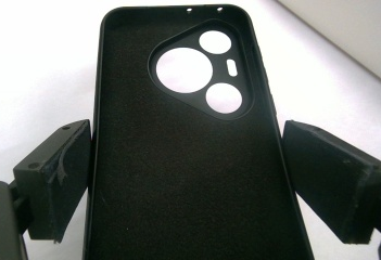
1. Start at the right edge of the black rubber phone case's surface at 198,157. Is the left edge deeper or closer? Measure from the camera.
Closer.
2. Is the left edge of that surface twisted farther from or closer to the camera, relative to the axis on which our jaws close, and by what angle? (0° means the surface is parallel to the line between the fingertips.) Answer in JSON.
{"direction": "closer", "degrees": 1}
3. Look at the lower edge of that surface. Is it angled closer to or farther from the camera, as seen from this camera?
Closer.
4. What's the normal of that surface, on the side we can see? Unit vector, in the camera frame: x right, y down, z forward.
x=0.12, y=-0.42, z=-0.90
